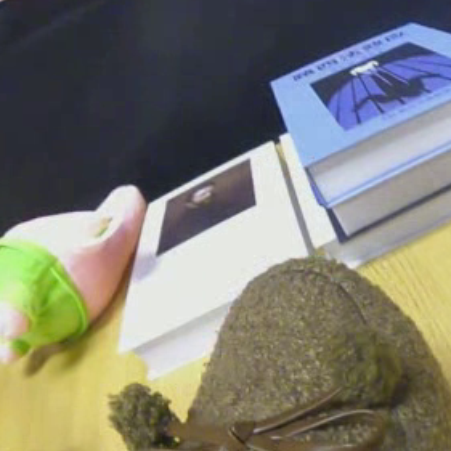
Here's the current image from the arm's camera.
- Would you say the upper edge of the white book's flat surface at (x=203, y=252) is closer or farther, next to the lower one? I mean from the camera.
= farther
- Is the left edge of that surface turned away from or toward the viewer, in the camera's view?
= away
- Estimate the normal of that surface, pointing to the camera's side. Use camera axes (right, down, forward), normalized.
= x=-0.50, y=-0.74, z=-0.44
